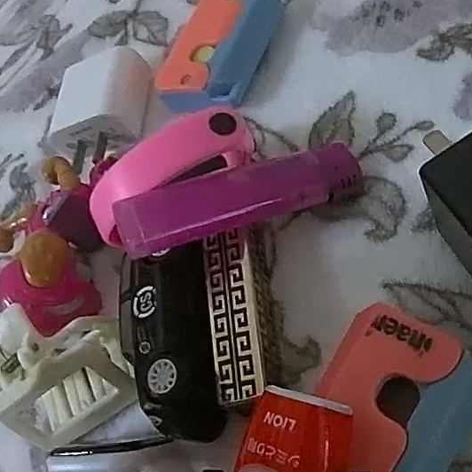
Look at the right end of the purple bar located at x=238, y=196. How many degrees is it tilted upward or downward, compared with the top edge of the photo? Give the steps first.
Ends: right x=359, y=164; left x=119, y=234
Result: 16 degrees up
